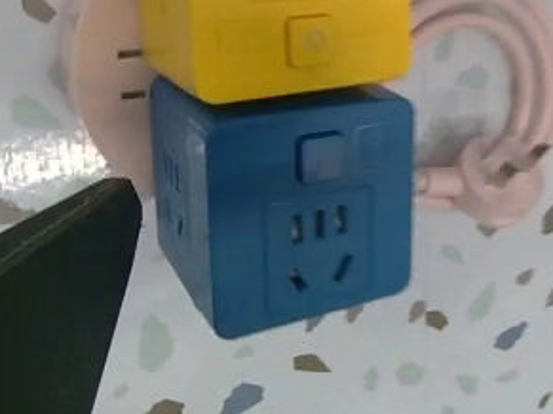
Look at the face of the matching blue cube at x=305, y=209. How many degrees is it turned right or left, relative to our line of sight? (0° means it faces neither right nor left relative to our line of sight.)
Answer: 25 deg right
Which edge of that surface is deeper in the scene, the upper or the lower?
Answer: lower
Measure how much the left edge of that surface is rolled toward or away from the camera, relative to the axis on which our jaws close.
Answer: 28 deg toward
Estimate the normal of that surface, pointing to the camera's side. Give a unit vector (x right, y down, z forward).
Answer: x=0.36, y=0.35, z=-0.87
